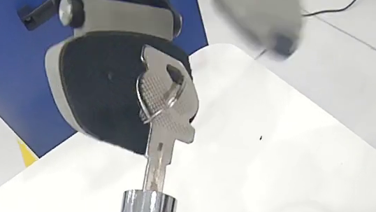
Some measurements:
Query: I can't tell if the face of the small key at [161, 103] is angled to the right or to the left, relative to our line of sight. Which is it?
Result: To the right
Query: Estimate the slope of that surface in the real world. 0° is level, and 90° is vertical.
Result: 40 deg
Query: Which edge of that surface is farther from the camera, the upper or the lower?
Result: The upper edge
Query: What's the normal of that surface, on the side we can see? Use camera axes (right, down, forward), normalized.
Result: (0.33, -0.49, -0.81)
